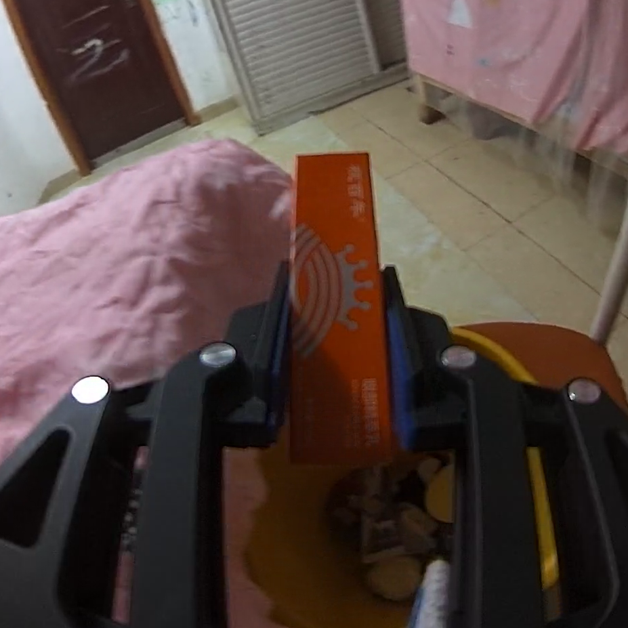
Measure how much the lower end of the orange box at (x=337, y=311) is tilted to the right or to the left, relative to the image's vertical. 1 degree right.
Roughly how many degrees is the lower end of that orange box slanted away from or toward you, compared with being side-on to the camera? 20 degrees toward.
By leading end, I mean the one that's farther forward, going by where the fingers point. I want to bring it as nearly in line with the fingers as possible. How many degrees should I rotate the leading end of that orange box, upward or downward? Turn it 40 degrees down.
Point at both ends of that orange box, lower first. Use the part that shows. (x=341, y=467) and (x=333, y=153)
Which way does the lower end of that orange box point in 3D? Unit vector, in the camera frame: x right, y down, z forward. [0.00, 0.96, -0.29]
